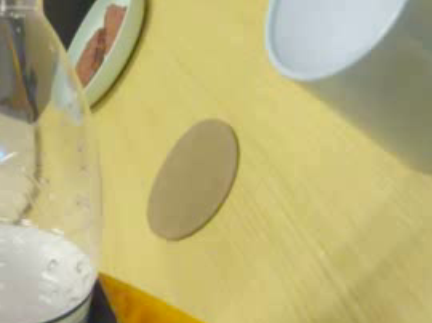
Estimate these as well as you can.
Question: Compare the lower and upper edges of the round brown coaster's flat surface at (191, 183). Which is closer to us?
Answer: Lower

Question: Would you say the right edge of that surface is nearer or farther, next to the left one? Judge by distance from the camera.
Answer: Nearer

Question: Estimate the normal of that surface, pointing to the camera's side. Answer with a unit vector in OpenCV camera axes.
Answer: [-0.75, -0.38, -0.54]

